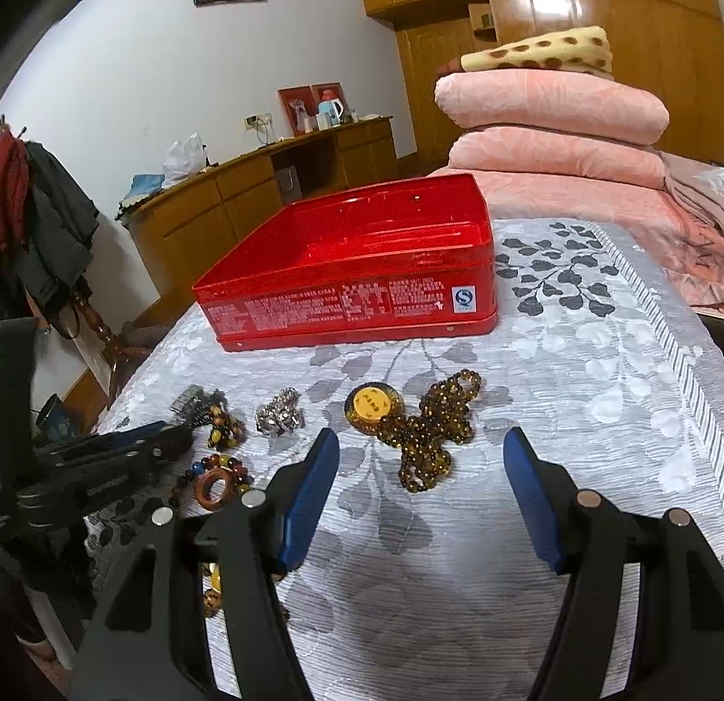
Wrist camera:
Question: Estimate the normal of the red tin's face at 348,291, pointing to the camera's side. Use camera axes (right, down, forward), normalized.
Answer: x=-0.21, y=0.65, z=-0.73

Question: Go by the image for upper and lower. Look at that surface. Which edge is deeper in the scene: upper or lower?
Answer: the lower edge

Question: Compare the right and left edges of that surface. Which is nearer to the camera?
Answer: the right edge

